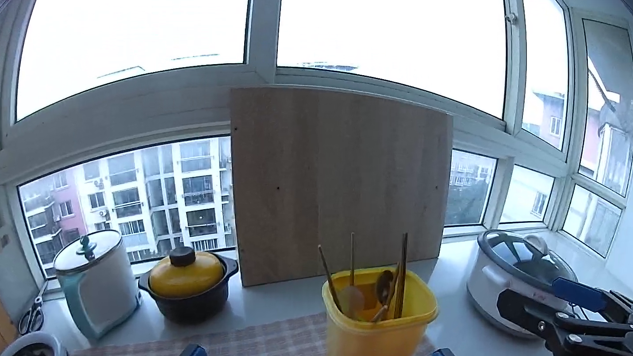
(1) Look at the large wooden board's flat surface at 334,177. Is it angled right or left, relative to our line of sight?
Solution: right
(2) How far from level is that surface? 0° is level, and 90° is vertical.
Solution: 83°
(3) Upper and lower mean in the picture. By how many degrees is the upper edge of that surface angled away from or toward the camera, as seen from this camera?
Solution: toward the camera by 6°
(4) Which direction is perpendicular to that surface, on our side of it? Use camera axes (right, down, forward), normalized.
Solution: [0.34, 0.10, -0.94]
